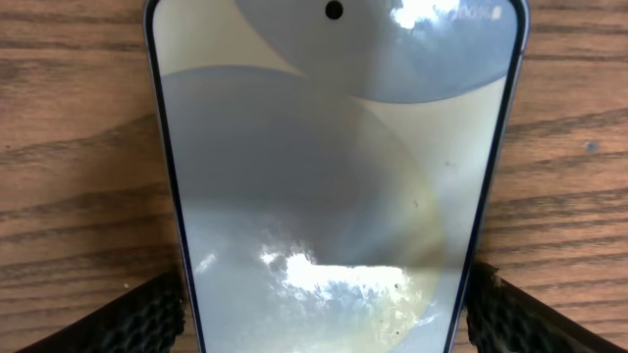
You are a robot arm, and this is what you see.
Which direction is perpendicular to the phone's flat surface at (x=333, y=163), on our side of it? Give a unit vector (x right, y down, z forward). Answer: (0.00, 0.37, -0.93)
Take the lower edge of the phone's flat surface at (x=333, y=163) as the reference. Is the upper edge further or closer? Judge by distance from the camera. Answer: closer
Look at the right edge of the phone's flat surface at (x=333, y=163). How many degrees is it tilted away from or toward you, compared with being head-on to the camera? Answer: away by 3 degrees
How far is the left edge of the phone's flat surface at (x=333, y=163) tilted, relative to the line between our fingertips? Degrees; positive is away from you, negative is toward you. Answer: 0
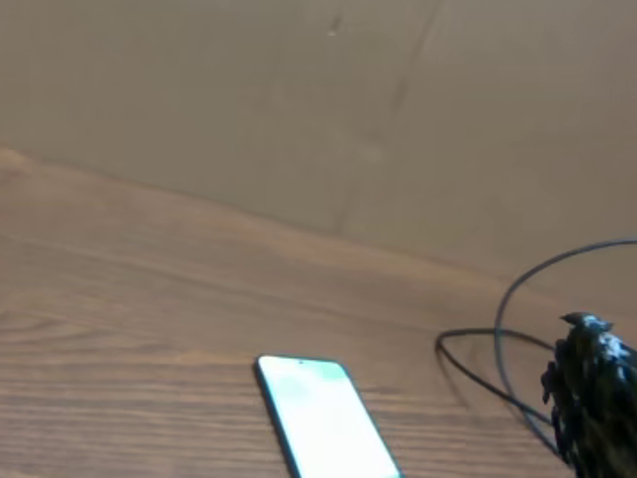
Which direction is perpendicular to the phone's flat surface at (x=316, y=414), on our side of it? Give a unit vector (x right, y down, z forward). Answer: (0.37, -0.83, -0.42)
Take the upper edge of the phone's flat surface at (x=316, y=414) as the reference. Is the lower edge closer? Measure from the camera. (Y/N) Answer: Y
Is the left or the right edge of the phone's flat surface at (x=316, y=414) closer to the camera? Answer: left
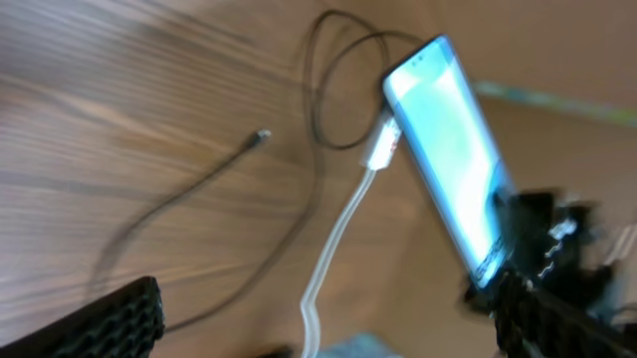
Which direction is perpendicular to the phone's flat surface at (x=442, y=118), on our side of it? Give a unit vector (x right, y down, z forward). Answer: (0.52, -0.11, -0.85)
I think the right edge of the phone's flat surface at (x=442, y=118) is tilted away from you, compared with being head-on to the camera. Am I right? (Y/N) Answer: Y
